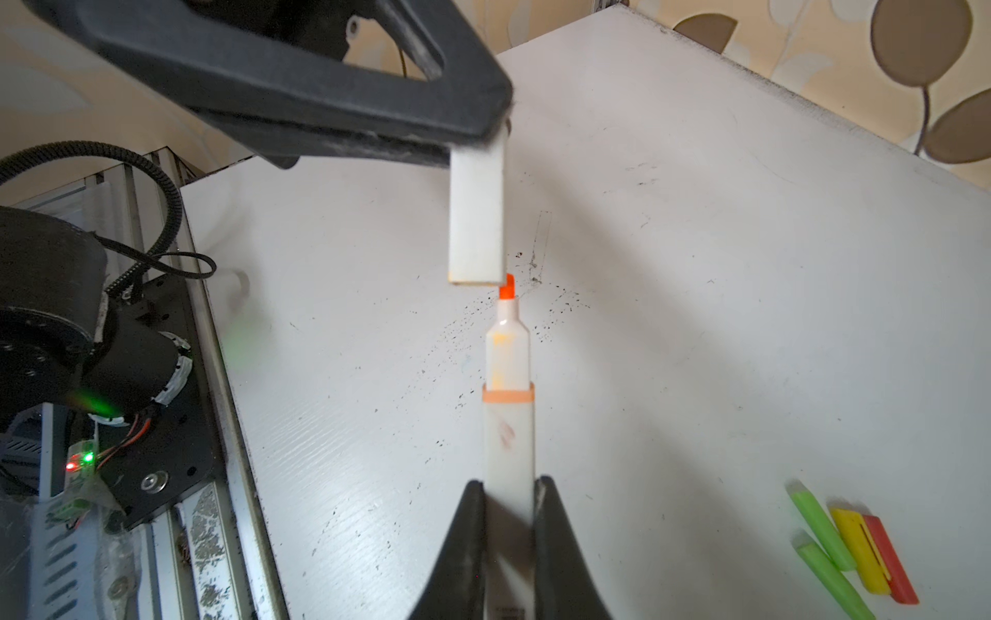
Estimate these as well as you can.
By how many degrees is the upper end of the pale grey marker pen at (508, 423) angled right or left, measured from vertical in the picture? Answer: 0°
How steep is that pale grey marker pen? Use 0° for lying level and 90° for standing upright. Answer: 24°
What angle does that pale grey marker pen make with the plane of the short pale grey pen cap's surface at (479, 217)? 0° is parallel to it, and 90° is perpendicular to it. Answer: 6°
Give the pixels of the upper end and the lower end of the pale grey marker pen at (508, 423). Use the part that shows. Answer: (507, 273) and (509, 619)
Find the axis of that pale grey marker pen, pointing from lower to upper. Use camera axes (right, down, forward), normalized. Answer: (0.00, -0.99, 0.11)
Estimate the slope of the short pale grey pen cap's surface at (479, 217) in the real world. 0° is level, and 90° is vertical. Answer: 29°
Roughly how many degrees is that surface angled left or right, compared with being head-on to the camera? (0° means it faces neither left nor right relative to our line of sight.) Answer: 8° left
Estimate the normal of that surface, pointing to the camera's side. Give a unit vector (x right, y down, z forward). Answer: (-0.09, -0.01, -1.00)
